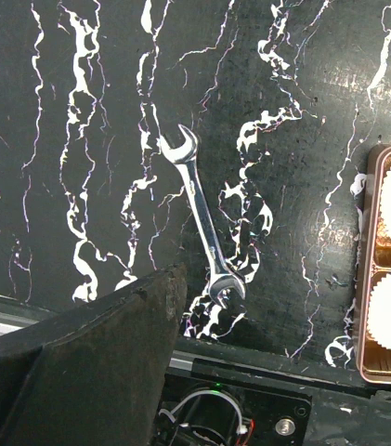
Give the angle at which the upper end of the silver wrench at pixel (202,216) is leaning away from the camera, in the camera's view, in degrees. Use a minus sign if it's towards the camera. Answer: -8
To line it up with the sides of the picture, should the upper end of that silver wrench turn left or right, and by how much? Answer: turn it right by 18 deg
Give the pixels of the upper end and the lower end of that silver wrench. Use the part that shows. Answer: (173,125) and (230,303)
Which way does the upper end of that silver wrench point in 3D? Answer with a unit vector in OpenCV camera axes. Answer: (-0.30, -0.94, -0.15)
